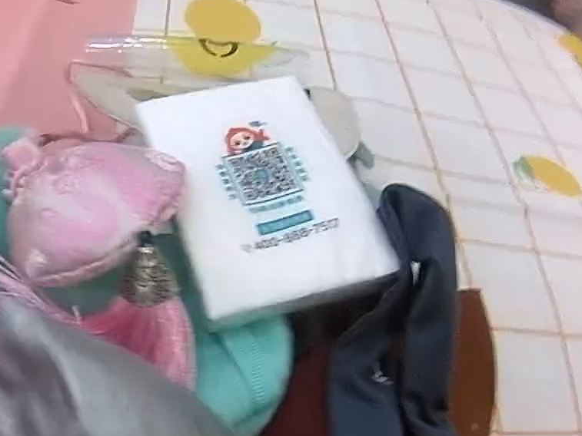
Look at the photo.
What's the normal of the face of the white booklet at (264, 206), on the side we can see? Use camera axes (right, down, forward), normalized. [0.12, -0.55, -0.83]
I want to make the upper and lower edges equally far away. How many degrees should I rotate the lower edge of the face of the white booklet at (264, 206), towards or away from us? turn it 34° away from us
